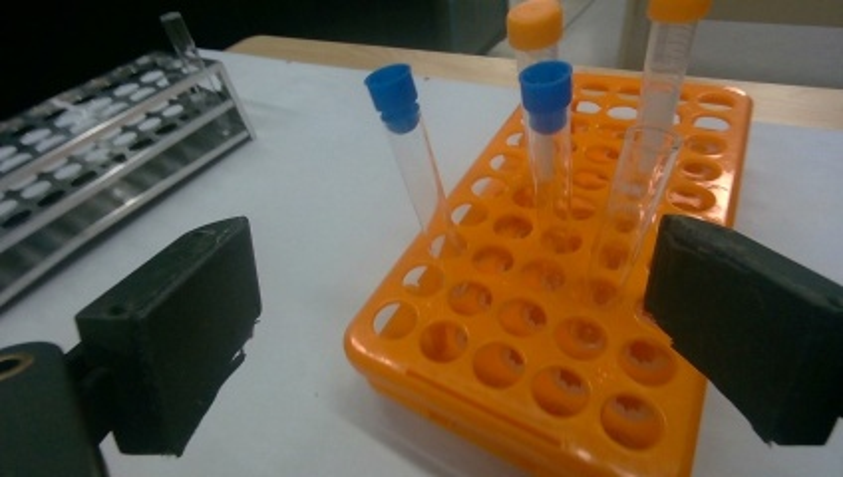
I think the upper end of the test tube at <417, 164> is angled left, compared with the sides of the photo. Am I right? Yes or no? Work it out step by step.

Ends: upper <384, 66>; lower <447, 256>
Result: yes

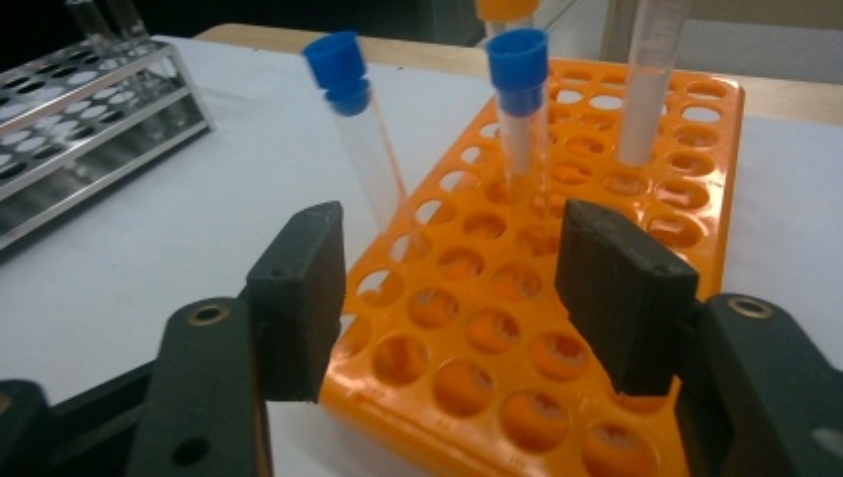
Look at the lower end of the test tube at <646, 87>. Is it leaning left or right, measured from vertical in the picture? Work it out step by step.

Ends: lower <630, 164>; upper <663, 0>
Result: left

